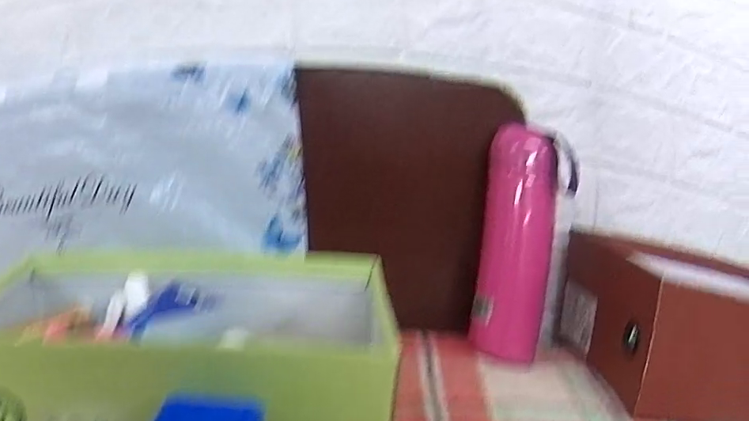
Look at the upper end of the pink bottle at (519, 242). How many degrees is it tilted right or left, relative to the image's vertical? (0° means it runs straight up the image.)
right by 5 degrees
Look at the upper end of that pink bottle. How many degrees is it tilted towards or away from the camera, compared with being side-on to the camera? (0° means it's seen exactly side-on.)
away from the camera by 3 degrees
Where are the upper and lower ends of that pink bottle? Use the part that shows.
(524, 124) and (503, 360)
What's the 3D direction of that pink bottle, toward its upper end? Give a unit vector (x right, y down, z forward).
x=0.10, y=-0.99, z=0.06
